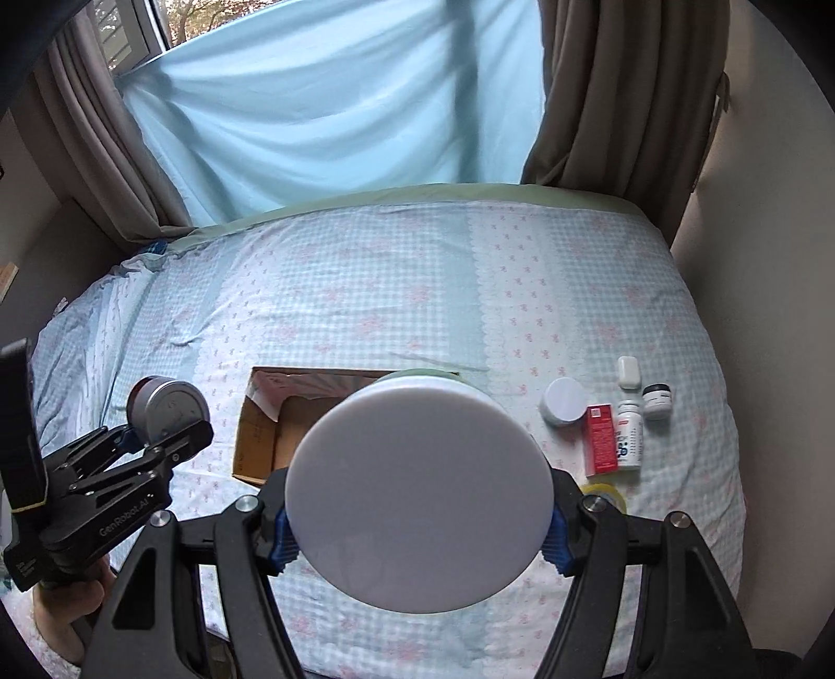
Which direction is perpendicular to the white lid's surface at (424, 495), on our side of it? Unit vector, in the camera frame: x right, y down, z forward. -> [-0.02, -0.11, -0.99]
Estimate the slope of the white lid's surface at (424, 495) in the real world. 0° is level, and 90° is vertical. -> 24 deg.
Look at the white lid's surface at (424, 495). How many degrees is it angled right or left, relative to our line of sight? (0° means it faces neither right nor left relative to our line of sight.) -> 0 deg.
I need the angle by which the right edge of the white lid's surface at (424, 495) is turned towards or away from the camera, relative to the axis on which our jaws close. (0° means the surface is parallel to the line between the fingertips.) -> Towards by 1 deg.
